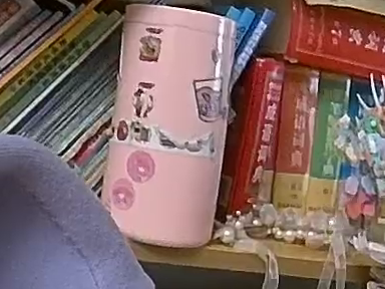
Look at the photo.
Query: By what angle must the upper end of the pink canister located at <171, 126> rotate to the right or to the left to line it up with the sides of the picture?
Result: Turn it 6 degrees left
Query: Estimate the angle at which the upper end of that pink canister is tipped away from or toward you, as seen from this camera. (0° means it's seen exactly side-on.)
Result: 2 degrees toward
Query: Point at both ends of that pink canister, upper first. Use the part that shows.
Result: <181, 8> and <156, 244>
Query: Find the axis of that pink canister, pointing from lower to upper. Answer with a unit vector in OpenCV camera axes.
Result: [0.14, -0.99, -0.06]
